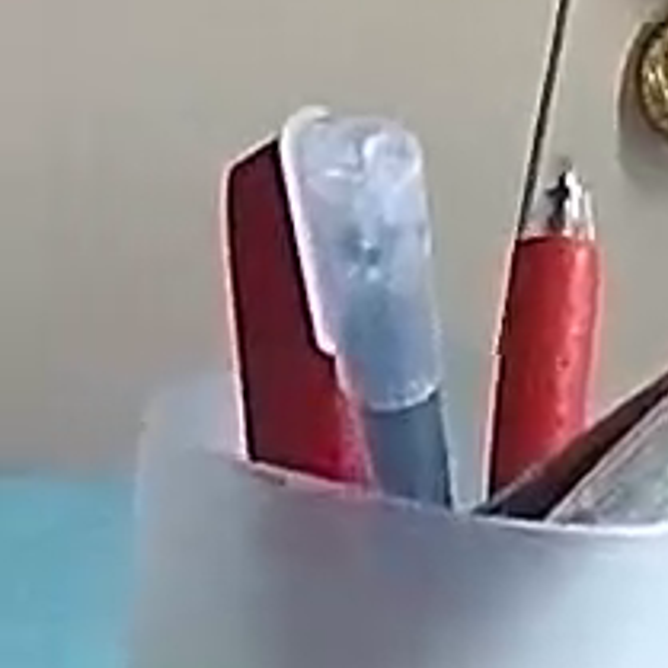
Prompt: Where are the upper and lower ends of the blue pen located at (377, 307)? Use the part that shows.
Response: (331, 105) and (422, 512)

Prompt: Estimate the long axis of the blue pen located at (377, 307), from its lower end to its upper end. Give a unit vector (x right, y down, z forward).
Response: x=-0.16, y=-0.61, z=-0.78

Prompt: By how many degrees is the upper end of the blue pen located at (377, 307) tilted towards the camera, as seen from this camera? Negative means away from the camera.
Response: 52

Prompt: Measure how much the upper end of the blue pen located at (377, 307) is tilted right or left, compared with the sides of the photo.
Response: Left by 13°.

